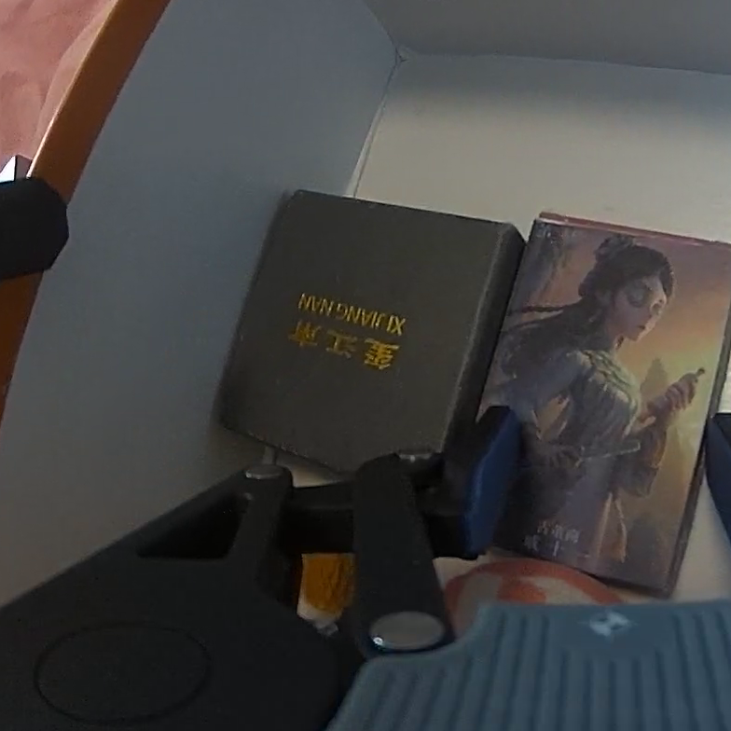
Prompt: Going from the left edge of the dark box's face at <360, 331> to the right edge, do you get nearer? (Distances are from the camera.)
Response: yes

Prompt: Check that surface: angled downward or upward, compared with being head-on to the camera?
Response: upward

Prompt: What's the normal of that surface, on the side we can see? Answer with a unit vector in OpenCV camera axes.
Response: [-0.45, -0.22, -0.87]

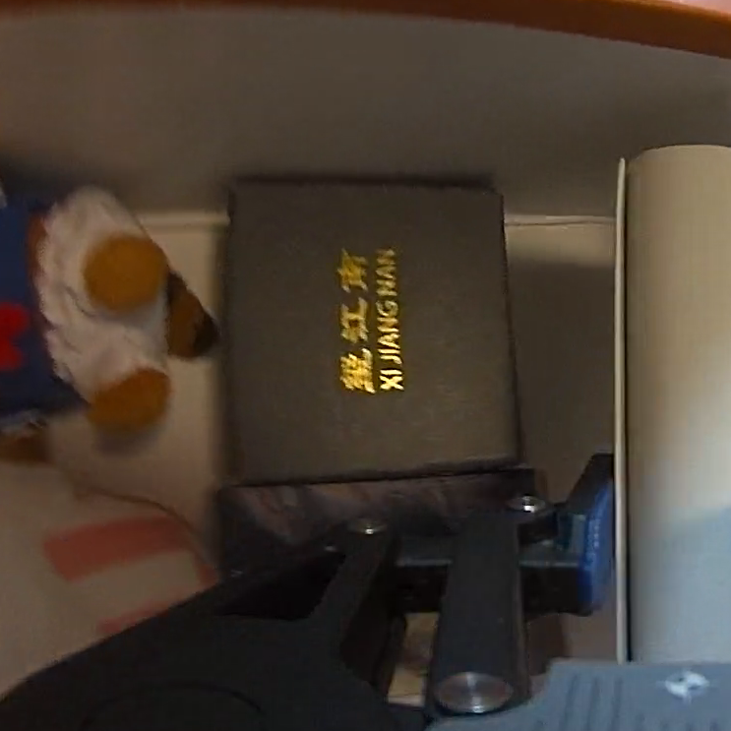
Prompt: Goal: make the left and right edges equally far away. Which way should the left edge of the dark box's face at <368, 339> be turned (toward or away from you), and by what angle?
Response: turn it away from me by 7 degrees

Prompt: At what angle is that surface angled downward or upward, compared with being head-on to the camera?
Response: upward by 9 degrees

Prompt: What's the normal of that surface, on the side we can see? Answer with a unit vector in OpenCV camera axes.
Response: [0.11, -0.12, -0.99]

